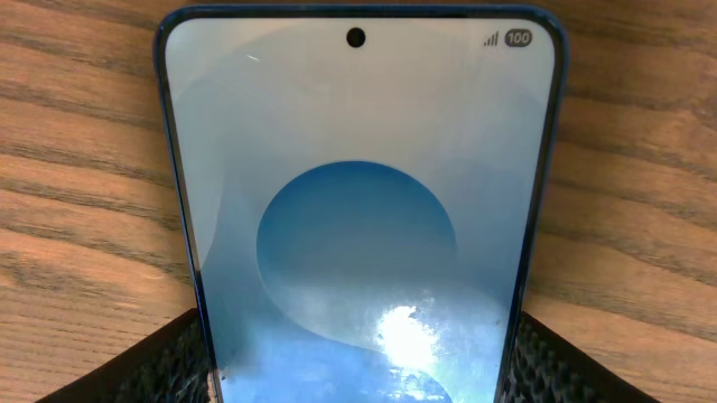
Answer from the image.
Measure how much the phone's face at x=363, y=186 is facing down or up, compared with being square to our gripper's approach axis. 6 deg up
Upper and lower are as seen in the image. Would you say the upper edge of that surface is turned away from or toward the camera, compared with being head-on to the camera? Toward the camera
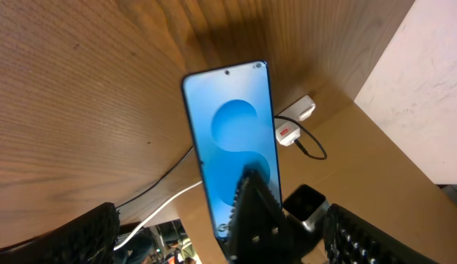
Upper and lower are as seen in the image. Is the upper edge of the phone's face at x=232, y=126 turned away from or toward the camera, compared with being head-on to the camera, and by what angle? 18 deg toward the camera
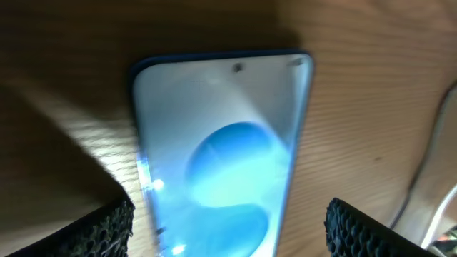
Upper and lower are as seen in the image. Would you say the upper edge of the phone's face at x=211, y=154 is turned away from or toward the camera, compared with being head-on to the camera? Toward the camera
